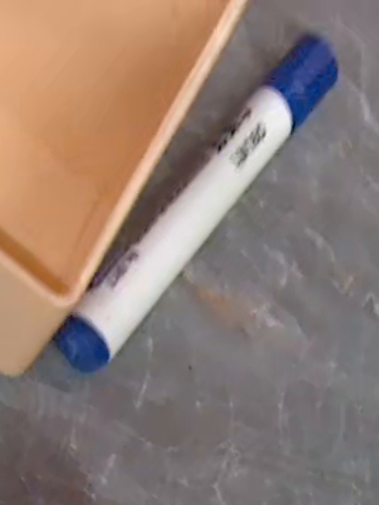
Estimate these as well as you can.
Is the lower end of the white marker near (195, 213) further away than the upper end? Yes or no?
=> No
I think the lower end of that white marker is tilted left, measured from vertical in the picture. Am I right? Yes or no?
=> Yes
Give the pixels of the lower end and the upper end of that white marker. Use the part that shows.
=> (70, 367) and (330, 46)
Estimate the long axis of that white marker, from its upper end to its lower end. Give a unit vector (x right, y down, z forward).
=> [-0.54, 0.56, -0.63]
